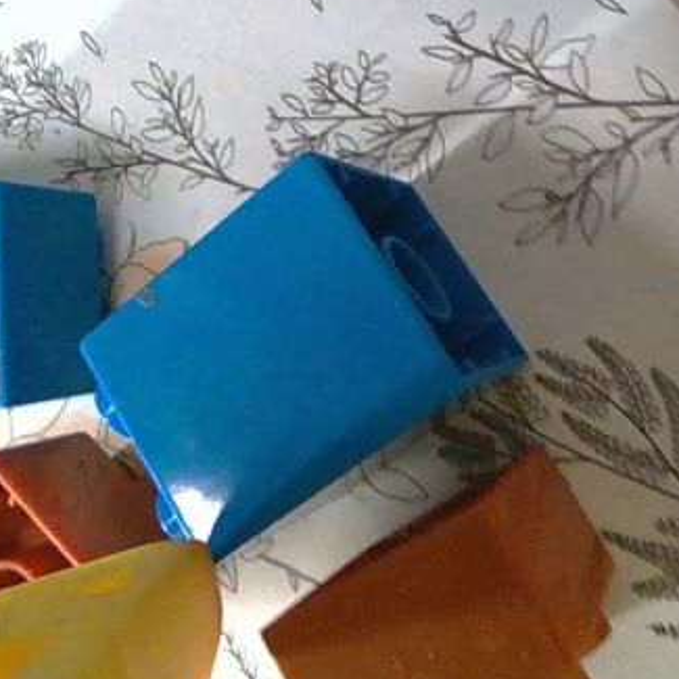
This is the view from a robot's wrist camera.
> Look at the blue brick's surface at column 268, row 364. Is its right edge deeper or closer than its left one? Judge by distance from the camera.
closer
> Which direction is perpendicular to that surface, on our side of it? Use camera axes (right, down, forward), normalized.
x=-0.45, y=0.04, z=-0.89
